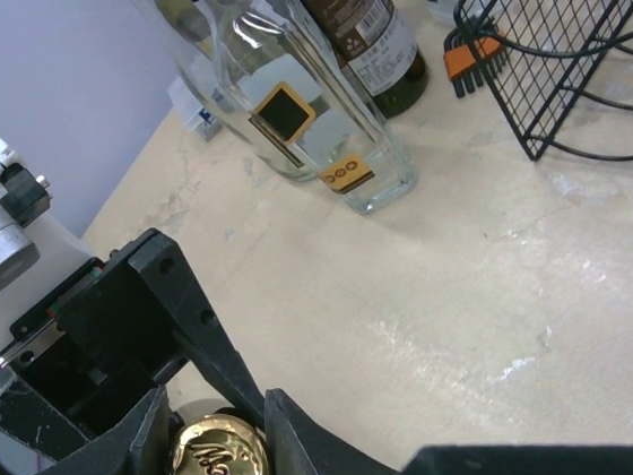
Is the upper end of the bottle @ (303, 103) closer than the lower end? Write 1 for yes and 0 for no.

1

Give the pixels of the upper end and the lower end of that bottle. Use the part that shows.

(201, 0) and (397, 200)

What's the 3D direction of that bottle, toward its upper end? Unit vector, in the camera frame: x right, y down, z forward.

x=-0.58, y=-0.46, z=-0.67

